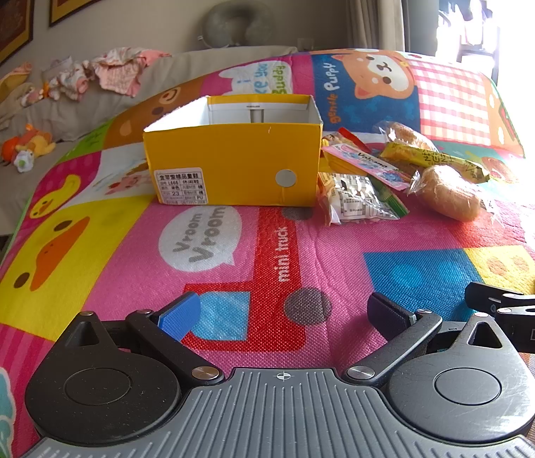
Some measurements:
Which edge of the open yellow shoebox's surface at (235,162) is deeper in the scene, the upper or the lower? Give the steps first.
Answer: Normal (right, down, forward): x=-0.08, y=0.61, z=-0.79
Result: The lower edge.
